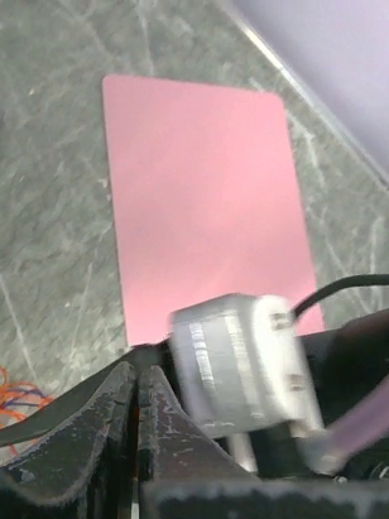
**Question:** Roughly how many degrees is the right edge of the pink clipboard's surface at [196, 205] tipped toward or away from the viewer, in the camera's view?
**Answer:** 24° away.

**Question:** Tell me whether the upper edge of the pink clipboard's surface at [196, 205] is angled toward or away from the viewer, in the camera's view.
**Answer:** Away.

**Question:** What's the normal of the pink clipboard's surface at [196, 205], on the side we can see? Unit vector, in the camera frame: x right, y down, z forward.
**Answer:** x=0.37, y=-0.32, z=-0.87

